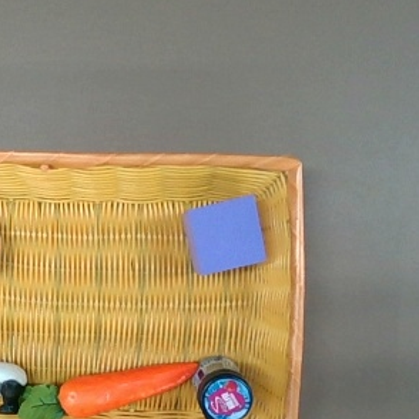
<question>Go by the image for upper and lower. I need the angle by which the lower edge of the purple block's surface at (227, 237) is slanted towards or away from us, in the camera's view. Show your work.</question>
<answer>Normal (right, down, forward): [0.08, -0.11, -0.99]
Result: towards us by 3°</answer>
